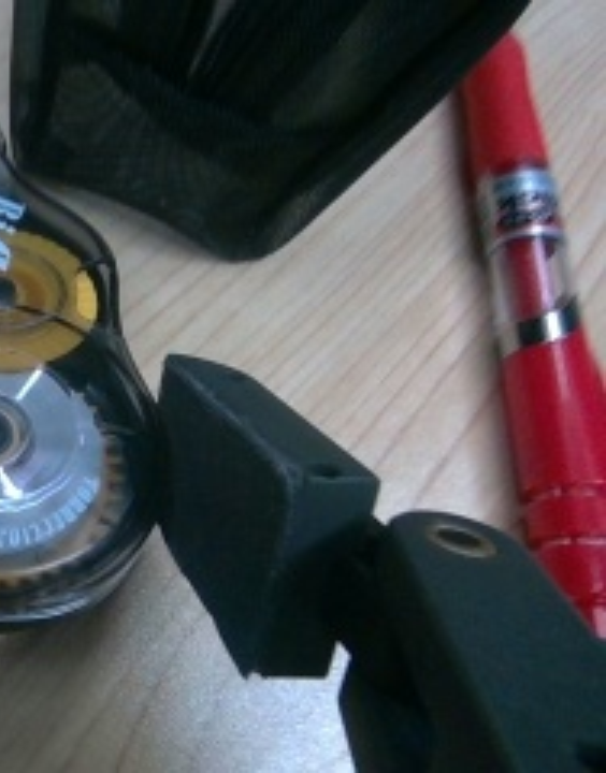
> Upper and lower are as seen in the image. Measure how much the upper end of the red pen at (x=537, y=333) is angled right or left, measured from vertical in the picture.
9° left
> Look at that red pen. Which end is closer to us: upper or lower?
the lower end
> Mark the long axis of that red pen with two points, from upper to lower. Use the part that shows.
(x=492, y=42) and (x=588, y=634)
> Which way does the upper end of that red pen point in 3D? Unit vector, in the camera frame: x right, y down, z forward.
[0.00, -0.88, 0.47]
